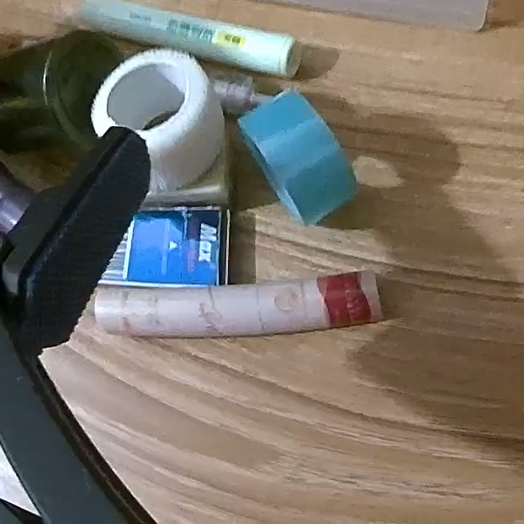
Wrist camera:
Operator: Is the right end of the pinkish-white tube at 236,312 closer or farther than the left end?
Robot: closer
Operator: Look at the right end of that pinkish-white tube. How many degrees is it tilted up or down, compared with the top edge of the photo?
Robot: 3 deg up
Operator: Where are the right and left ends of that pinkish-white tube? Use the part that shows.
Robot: 379,296 and 93,312
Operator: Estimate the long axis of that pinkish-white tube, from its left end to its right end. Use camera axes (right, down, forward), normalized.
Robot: (0.97, -0.12, -0.21)
